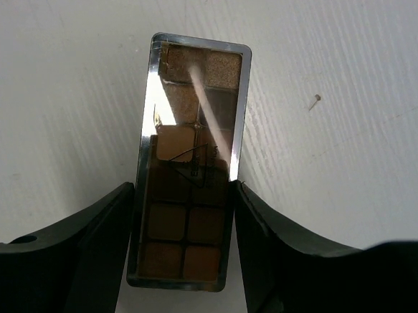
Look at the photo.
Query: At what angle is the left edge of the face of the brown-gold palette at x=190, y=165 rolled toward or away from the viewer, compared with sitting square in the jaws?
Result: 4 degrees toward
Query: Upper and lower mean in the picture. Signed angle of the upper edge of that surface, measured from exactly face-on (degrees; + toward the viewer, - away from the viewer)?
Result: 3
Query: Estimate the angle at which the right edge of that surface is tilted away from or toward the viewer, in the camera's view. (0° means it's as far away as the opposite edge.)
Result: 3 degrees away
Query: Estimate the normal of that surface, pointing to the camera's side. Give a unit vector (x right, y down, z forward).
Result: x=0.11, y=0.03, z=-0.99
